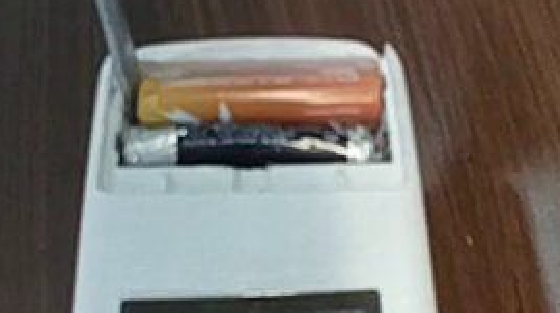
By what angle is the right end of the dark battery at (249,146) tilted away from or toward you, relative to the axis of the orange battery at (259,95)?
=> 1 degree toward
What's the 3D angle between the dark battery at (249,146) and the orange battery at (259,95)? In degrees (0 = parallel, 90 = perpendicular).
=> 1 degree
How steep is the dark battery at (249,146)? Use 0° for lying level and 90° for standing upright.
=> 27 degrees
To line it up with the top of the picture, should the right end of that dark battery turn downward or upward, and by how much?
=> turn it 2 degrees down
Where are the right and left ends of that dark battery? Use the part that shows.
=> (378,142) and (121,150)
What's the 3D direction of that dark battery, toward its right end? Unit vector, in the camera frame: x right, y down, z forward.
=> [1.00, -0.03, 0.01]
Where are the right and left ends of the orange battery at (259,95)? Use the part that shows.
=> (382,90) and (137,100)
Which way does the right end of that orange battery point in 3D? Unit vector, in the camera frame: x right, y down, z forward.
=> [1.00, -0.04, 0.03]
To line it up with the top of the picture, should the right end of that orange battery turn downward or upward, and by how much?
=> turn it 2 degrees down
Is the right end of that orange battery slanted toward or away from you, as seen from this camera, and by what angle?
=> 1 degree away
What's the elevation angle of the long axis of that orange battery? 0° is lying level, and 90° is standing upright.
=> 28 degrees
